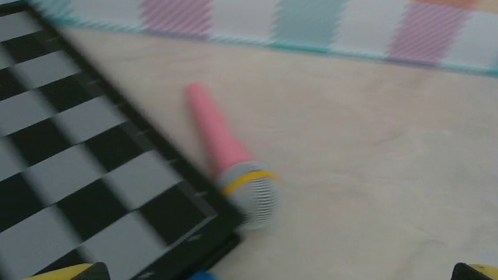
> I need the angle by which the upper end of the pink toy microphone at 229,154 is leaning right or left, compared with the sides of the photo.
30 deg left
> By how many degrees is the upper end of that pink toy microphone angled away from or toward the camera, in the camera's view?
48 deg away
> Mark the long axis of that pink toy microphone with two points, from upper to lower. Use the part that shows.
189,84 and 268,222
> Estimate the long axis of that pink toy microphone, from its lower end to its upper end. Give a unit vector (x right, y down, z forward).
(-0.39, -0.58, 0.72)
